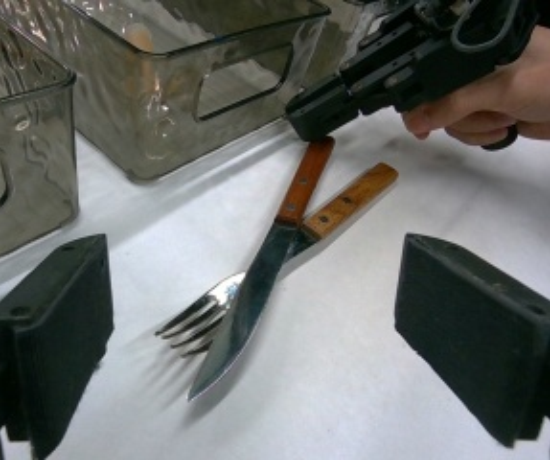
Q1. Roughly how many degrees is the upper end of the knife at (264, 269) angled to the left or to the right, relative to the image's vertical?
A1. to the right by 25°

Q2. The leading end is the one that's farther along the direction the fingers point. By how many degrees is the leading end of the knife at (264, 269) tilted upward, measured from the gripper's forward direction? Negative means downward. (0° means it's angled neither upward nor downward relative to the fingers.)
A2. 26

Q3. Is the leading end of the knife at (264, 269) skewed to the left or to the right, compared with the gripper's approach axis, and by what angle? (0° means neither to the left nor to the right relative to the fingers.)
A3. to the right by 25°

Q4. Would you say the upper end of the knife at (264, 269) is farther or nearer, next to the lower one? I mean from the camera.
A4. farther

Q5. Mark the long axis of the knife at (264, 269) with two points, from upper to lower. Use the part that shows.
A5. (326, 135) and (200, 406)

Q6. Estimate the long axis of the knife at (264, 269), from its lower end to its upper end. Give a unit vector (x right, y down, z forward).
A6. x=0.30, y=-0.63, z=0.71

